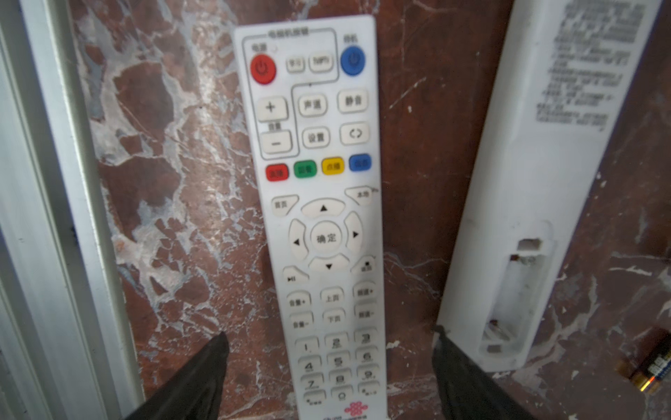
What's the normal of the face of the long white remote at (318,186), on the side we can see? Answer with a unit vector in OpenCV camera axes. [0.12, 0.27, -0.96]
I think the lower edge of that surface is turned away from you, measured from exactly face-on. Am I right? yep
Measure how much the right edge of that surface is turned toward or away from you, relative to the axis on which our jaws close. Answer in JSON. {"direction": "away", "degrees": 4}
